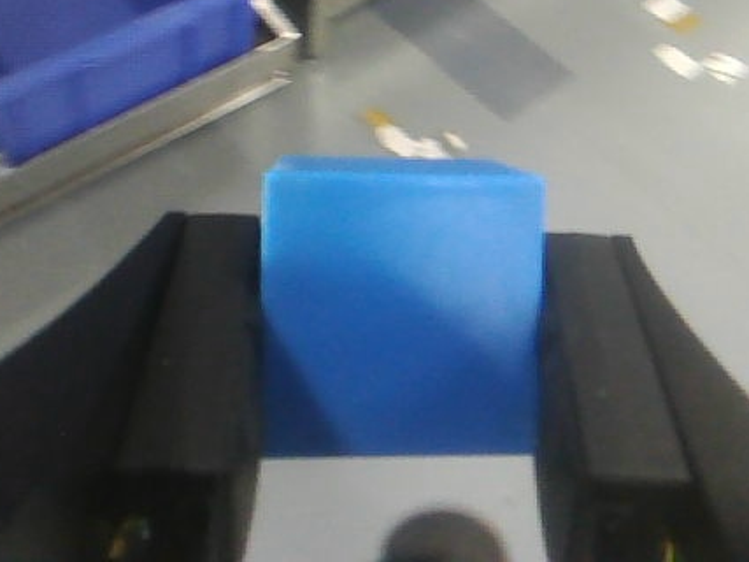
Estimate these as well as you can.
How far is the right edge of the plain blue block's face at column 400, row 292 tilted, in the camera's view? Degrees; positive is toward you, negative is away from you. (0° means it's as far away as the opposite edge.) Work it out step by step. Normal (right, down, forward): (0.06, 0.43, -0.90)
Result: -5
